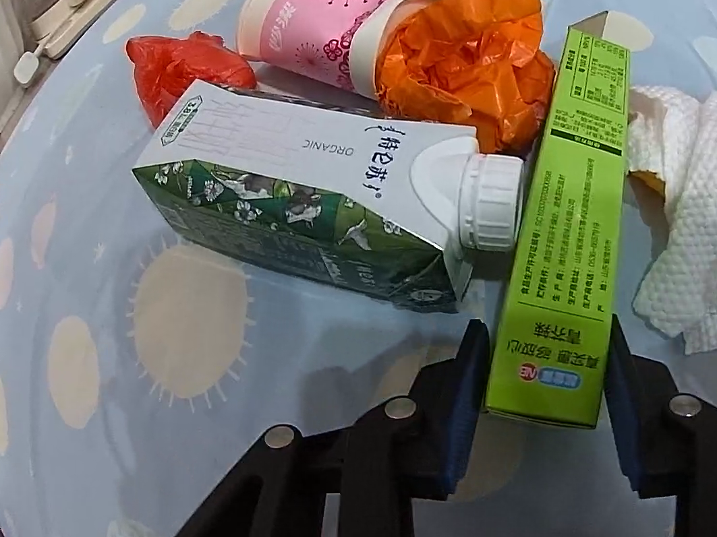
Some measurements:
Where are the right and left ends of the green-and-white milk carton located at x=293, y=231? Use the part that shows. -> x=461, y=285 and x=133, y=168
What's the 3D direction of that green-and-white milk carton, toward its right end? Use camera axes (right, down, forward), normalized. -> x=0.94, y=0.29, z=-0.19
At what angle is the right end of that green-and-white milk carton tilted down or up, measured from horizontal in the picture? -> 20 deg down
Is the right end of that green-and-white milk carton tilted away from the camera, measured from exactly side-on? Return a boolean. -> False
